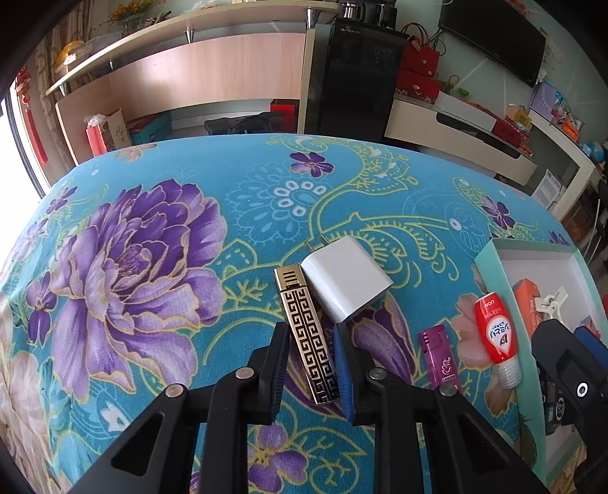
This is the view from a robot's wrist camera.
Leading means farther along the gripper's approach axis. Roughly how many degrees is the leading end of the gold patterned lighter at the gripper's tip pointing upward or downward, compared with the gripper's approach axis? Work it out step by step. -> Ends: upper (285, 265); lower (331, 401)
Axis, lower to upper (right, down, forward): [-0.30, -0.84, 0.45]
Fingers: [0.01, -0.18, 0.98]
Result: up by 52 degrees
